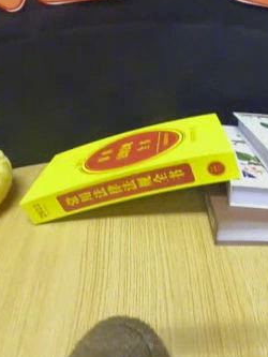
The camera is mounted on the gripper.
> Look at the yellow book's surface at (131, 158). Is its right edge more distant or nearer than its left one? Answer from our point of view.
nearer
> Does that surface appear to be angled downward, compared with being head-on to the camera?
nope
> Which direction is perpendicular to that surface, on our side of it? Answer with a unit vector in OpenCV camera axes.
[-0.36, -0.84, -0.41]
